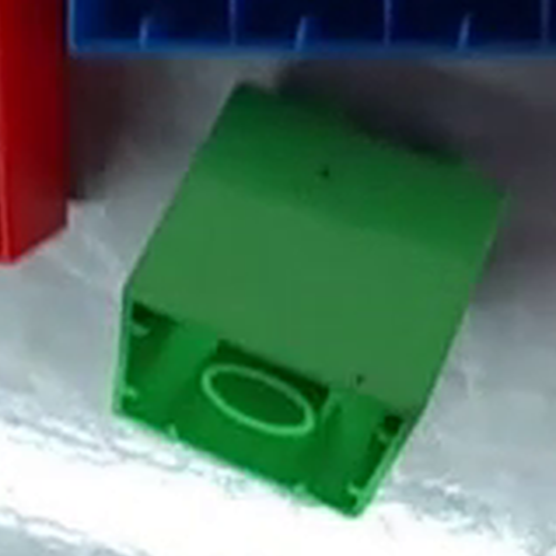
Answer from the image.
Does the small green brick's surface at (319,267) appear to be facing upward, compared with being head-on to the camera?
yes
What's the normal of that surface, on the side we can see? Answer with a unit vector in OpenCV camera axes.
[0.15, -0.42, -0.90]
